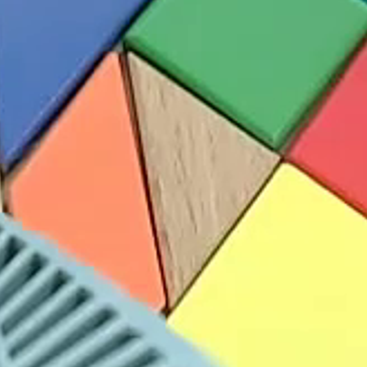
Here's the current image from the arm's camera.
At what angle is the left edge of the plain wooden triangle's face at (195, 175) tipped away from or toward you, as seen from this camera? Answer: 7° toward
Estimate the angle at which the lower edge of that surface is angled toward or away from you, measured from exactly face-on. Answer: 14° toward
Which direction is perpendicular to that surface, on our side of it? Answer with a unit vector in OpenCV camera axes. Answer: x=0.12, y=-0.23, z=-0.97
